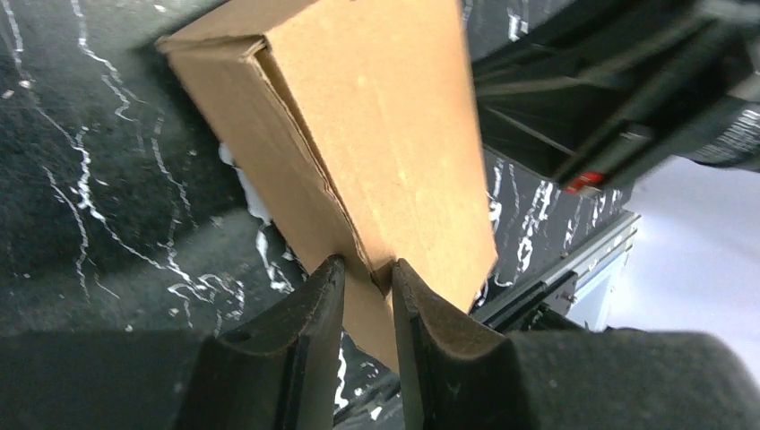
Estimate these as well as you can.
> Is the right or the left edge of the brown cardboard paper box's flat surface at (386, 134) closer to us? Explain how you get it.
Normal (right, down, forward): x=0.74, y=0.18, z=-0.65
Result: the left edge
